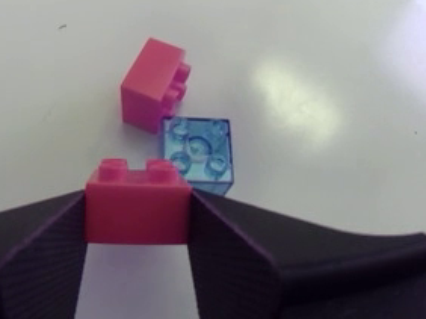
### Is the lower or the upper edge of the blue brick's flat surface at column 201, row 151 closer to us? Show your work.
Normal (right, down, forward): [0.22, -0.36, -0.91]
Result: Lower.

